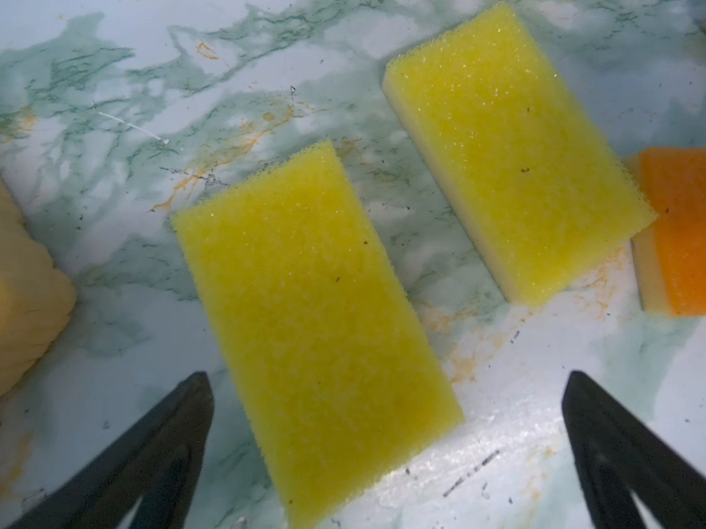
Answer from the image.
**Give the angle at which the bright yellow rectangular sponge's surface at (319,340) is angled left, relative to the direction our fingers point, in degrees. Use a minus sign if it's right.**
-5

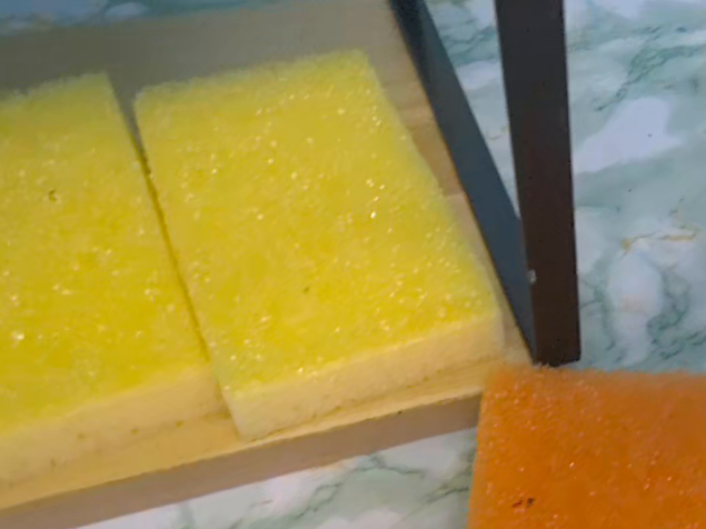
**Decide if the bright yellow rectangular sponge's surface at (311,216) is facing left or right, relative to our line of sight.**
left

